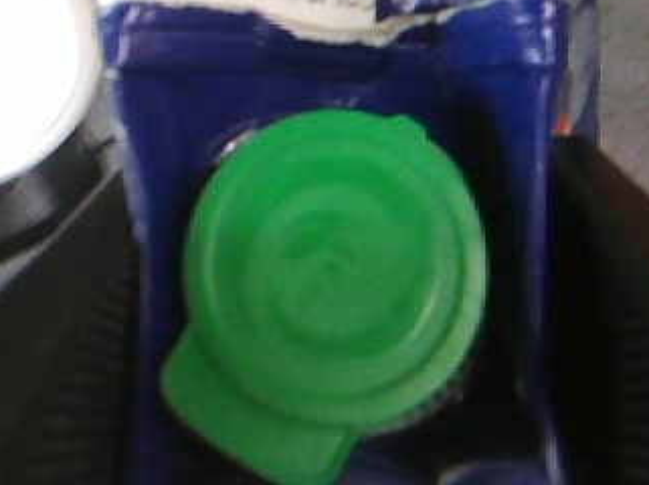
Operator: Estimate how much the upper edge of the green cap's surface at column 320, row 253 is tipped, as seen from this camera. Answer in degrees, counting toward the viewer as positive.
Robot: 6
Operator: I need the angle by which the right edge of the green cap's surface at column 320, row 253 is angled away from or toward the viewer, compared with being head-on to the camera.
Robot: 0°
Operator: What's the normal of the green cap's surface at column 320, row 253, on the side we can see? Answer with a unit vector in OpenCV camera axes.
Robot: [0.01, 0.10, -1.00]
